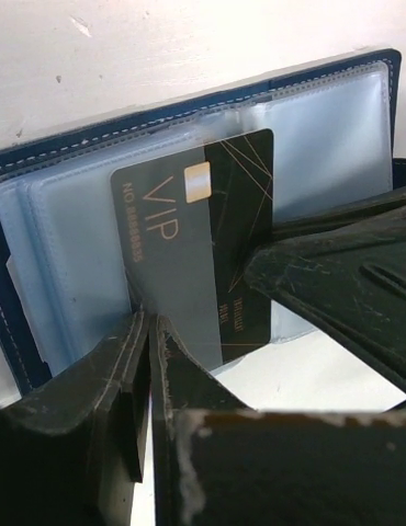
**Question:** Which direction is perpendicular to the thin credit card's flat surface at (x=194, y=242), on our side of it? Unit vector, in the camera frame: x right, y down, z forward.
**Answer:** (0.51, 0.38, -0.77)

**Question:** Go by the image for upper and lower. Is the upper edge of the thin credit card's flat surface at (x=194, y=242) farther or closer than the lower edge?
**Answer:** closer

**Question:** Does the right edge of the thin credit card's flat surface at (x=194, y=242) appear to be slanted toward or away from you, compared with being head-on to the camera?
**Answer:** away

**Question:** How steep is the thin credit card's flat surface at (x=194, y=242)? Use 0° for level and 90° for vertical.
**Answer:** 1 degree

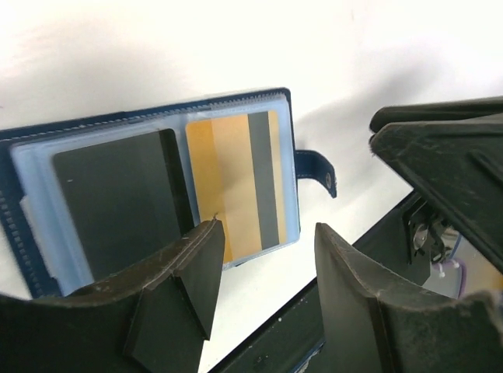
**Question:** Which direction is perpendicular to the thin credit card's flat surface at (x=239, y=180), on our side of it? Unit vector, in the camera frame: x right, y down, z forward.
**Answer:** (0.51, 0.23, -0.83)

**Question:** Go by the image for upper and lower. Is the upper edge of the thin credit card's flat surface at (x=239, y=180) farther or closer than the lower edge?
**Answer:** closer

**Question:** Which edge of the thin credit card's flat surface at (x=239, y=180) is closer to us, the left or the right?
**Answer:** left

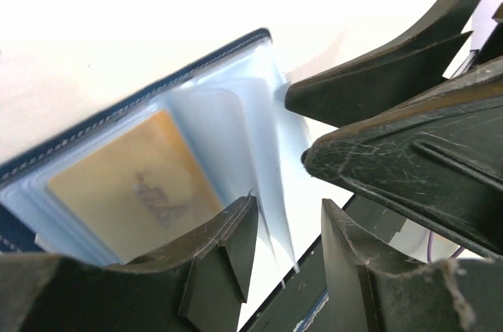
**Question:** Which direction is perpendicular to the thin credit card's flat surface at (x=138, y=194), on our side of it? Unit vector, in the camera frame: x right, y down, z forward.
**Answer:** (0.64, 0.16, -0.75)

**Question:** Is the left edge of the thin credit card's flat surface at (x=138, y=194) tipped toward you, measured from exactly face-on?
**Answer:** yes

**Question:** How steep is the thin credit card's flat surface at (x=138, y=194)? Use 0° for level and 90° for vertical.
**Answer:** 2 degrees

